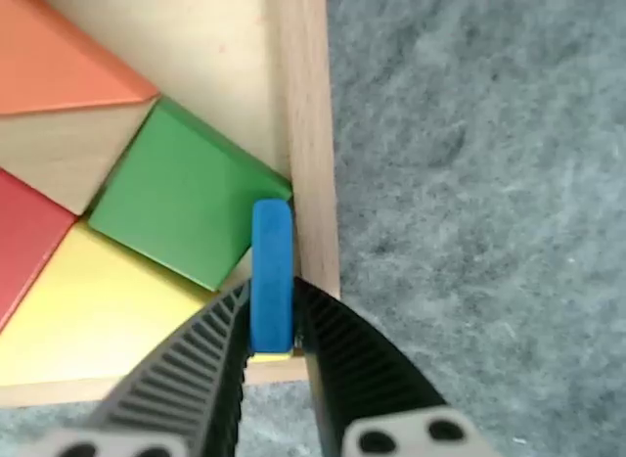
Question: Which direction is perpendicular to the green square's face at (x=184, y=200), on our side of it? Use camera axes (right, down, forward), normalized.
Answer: x=0.05, y=0.44, z=-0.90

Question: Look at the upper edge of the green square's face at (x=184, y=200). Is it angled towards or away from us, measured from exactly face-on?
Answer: towards

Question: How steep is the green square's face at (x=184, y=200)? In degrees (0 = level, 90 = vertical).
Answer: 1°

